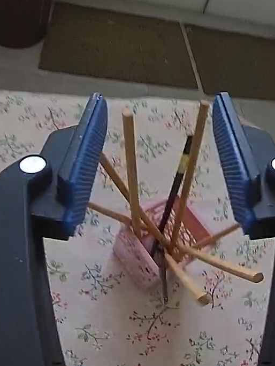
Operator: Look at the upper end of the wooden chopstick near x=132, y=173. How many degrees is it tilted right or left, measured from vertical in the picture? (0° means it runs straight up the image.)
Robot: 4 degrees left.
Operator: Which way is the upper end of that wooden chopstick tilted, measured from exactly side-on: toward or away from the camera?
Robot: Toward the camera.
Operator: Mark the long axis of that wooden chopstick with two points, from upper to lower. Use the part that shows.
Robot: x=128, y=109 and x=137, y=235
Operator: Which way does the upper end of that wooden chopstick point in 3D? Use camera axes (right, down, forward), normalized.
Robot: x=-0.04, y=-0.72, z=-0.69
